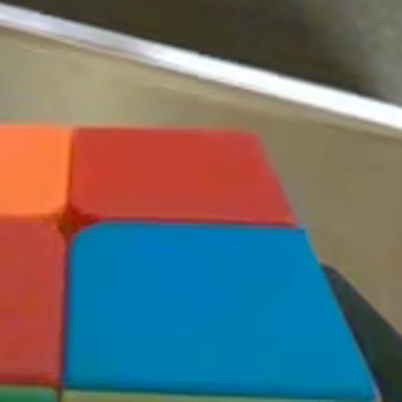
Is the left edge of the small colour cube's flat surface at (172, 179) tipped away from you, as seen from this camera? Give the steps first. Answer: Normal (right, down, forward): [0.11, -0.84, -0.54]
Result: no
